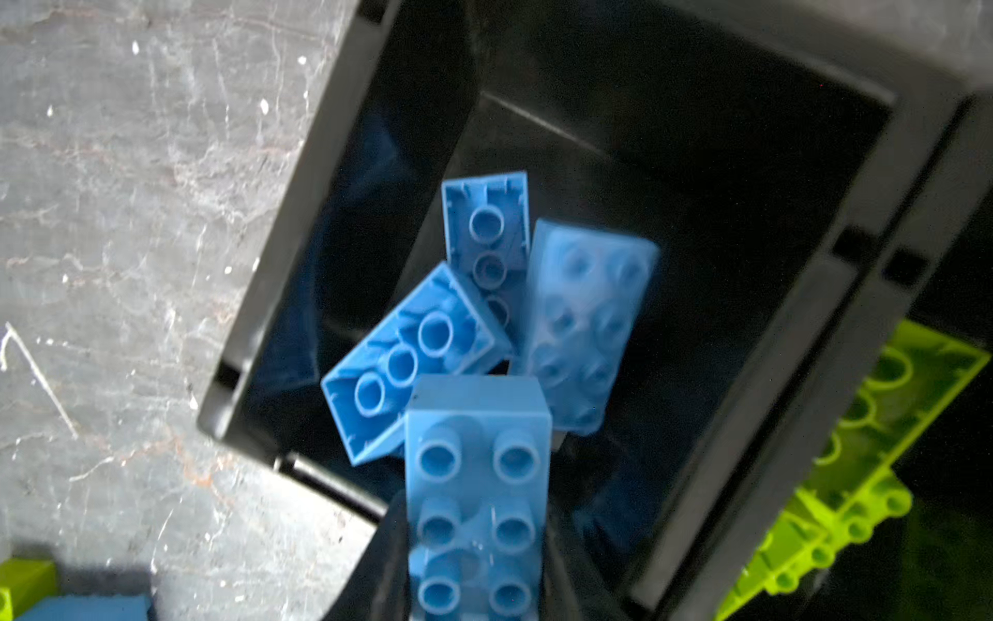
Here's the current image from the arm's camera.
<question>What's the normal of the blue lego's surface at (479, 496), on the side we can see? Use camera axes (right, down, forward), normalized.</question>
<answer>x=0.05, y=0.14, z=-0.99</answer>
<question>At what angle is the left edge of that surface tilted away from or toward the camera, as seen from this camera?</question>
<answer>0°</answer>
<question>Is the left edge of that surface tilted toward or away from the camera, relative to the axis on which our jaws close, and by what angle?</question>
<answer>away from the camera by 1°</answer>
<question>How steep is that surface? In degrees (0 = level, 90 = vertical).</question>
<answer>8°</answer>
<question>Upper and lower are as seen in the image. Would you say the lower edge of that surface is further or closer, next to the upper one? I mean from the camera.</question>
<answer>further</answer>
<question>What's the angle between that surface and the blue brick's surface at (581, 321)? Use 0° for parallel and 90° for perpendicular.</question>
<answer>4°</answer>
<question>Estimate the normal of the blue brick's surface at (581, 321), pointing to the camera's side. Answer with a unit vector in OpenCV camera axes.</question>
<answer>x=0.01, y=0.19, z=-0.98</answer>
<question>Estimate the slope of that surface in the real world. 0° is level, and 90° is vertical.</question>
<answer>8°</answer>
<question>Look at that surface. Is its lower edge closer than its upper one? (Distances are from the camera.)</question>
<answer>nope</answer>
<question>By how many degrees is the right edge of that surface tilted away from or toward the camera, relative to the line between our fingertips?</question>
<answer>toward the camera by 3°</answer>
